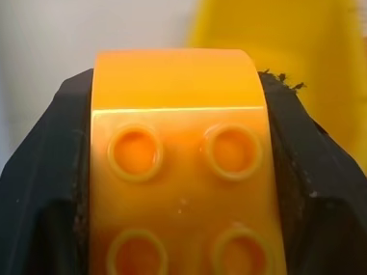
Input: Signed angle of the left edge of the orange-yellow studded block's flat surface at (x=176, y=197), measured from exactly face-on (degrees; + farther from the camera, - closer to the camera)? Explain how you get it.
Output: Normal (right, down, forward): (0.10, 0.00, -0.99)
Result: -5
